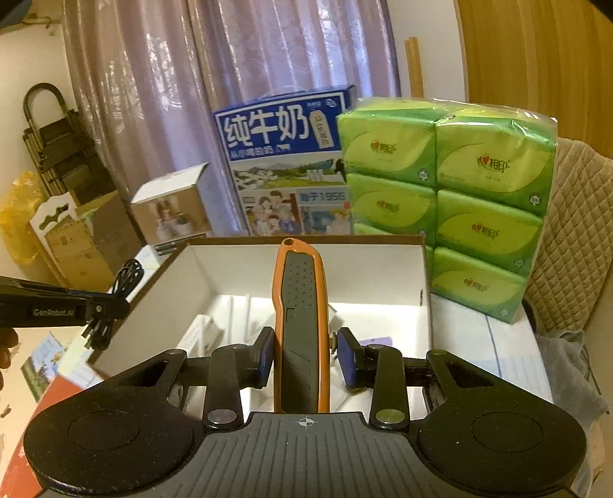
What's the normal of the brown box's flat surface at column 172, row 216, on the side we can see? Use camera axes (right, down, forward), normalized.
x=0.09, y=0.55, z=-0.83
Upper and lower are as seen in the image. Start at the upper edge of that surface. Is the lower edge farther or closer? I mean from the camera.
farther
